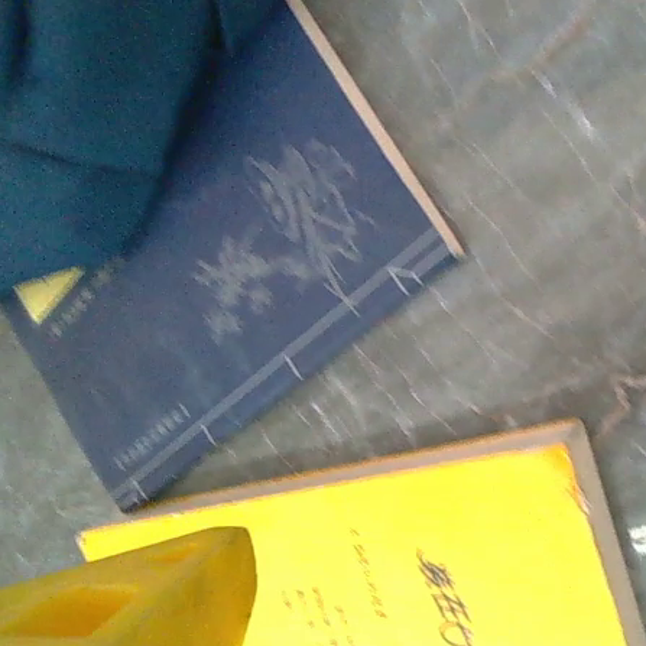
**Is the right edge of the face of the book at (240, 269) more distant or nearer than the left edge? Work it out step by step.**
Normal (right, down, forward): [-0.59, 0.11, -0.80]
Result: Nearer.

